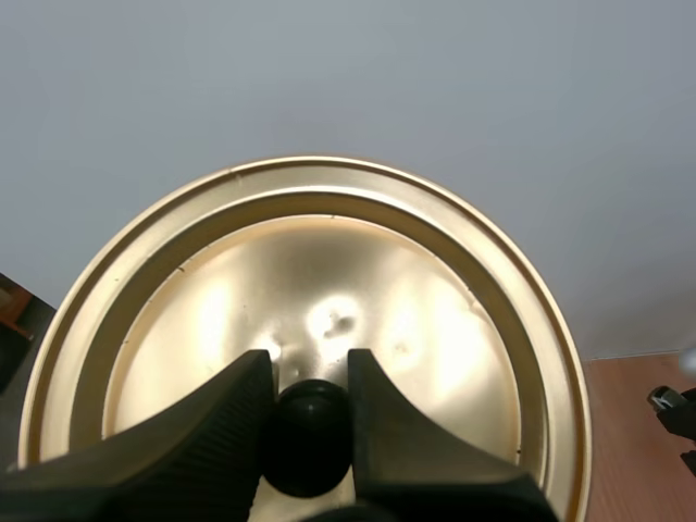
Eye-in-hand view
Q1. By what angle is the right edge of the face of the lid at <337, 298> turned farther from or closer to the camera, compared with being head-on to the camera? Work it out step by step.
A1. Normal (right, down, forward): (-0.04, -0.19, -0.98)
Result: 4° closer.

